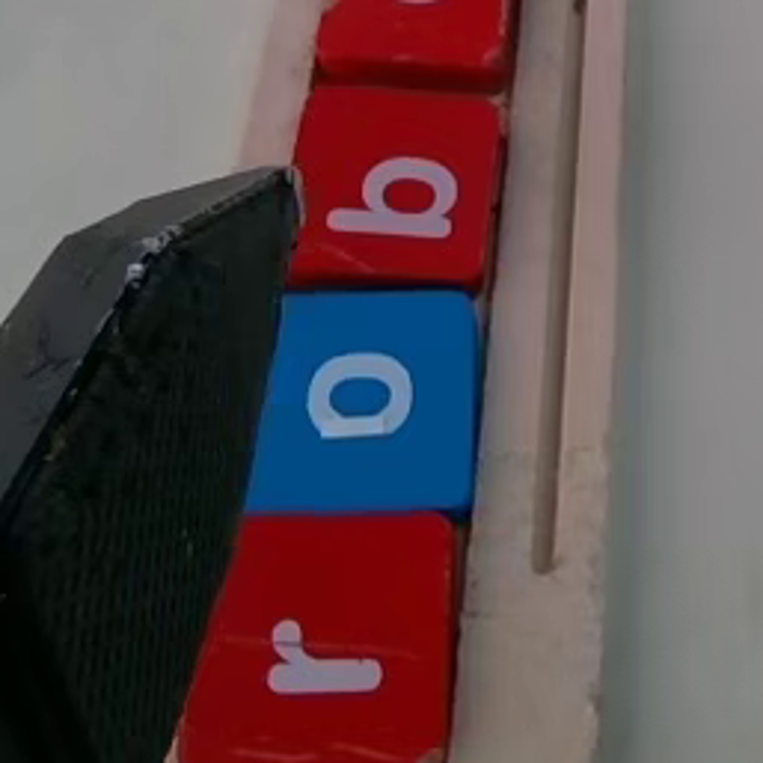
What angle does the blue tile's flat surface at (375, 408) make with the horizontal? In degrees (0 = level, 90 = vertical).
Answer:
1 deg
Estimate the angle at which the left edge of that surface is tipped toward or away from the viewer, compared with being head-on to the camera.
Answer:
away from the viewer by 7 deg
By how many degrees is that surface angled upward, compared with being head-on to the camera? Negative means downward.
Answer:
19
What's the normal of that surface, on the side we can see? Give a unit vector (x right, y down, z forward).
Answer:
x=-0.11, y=-0.34, z=-0.93
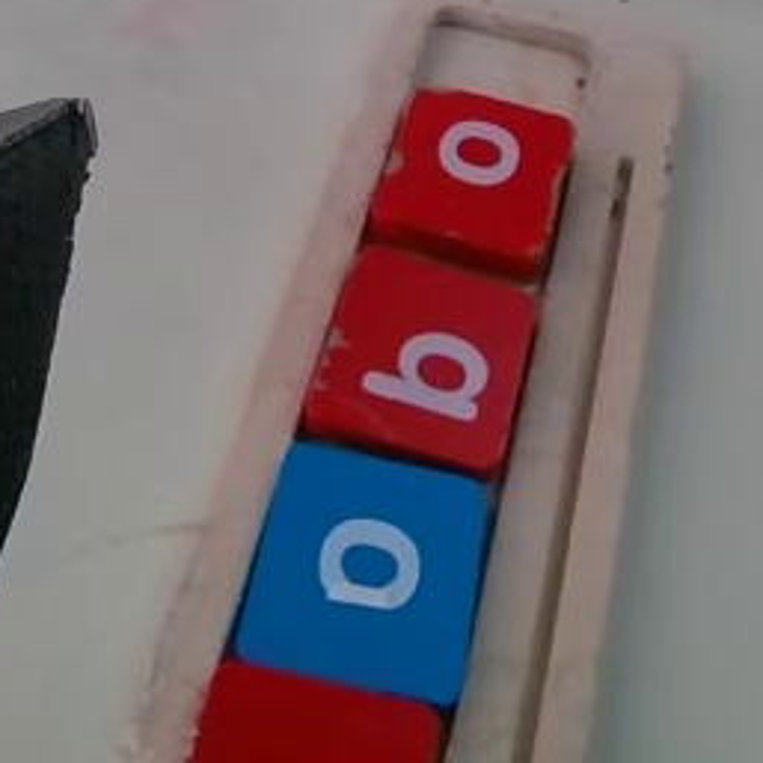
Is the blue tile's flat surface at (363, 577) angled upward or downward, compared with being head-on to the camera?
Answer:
upward
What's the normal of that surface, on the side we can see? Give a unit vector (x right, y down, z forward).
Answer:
x=0.07, y=-0.42, z=-0.91
